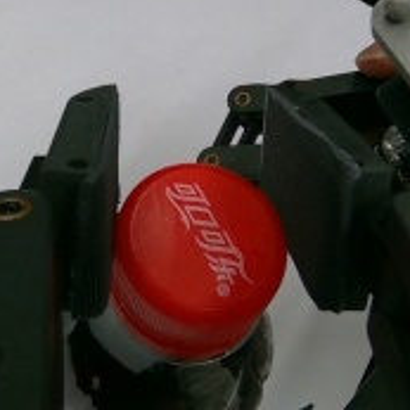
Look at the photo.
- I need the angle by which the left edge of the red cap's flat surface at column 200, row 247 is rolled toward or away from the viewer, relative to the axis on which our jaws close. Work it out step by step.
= Normal (right, down, forward): [0.15, -0.41, -0.90]
Line between the fingertips: [1.00, 0.00, 0.09]
Result: toward by 4 degrees
